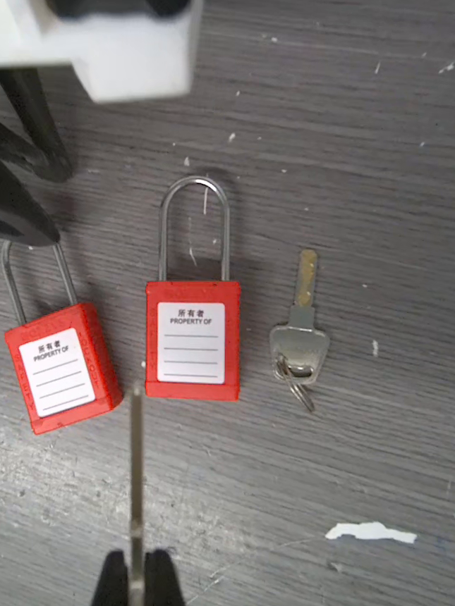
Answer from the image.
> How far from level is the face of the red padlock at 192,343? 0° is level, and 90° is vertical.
1 degree
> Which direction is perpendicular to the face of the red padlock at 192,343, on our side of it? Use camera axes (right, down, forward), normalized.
[-0.03, 0.01, -1.00]
